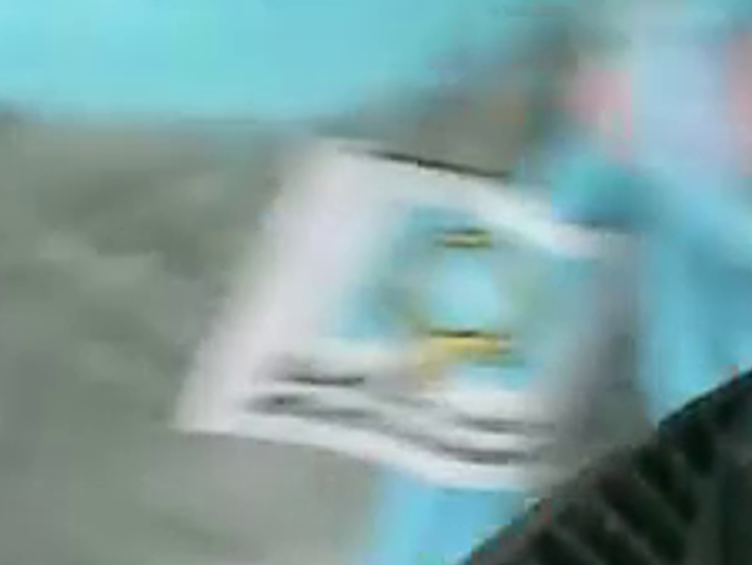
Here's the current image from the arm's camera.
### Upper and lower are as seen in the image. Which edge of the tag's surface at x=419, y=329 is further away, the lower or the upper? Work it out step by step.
Normal (right, down, forward): [-0.17, -0.28, -0.94]
Result: Upper.

